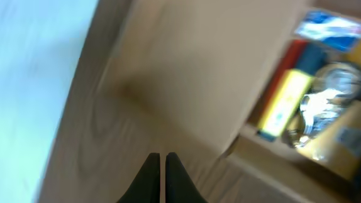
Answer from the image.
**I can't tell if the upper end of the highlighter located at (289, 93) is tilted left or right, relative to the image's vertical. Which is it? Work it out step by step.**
Ends: upper (319, 44); lower (262, 137)
Result: Right

